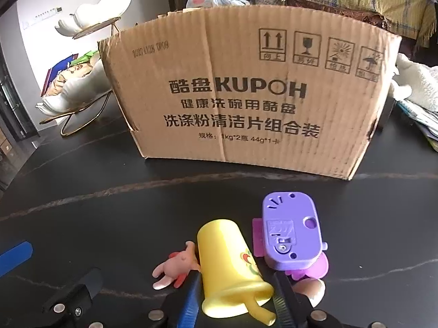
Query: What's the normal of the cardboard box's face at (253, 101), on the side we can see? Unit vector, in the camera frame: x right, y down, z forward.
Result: (-0.26, 0.71, -0.66)
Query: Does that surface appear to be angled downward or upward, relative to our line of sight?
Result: down
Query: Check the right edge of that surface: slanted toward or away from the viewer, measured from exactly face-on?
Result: toward
